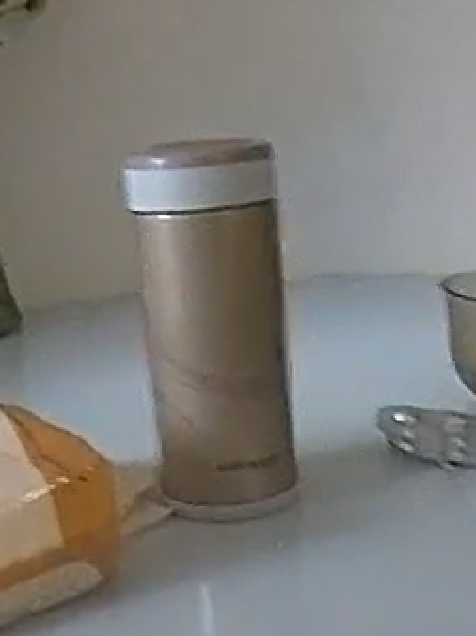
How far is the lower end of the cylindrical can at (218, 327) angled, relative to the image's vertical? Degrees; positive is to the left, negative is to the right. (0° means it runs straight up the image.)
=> -4
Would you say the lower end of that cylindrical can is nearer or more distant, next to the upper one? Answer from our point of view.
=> More distant
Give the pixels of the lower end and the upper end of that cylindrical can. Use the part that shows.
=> (232, 517) and (204, 140)
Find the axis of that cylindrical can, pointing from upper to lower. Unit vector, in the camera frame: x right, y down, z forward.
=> [0.06, 0.97, 0.25]
